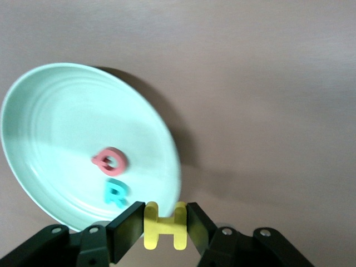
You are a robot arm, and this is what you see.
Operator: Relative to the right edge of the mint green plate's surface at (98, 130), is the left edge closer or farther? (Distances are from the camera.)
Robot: farther
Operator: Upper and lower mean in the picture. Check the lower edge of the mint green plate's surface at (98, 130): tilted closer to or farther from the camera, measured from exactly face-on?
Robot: farther from the camera
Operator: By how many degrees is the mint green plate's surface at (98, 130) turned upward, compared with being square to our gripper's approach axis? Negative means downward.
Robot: -16
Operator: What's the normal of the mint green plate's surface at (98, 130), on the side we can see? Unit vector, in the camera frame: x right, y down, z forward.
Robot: x=-0.22, y=0.35, z=-0.91
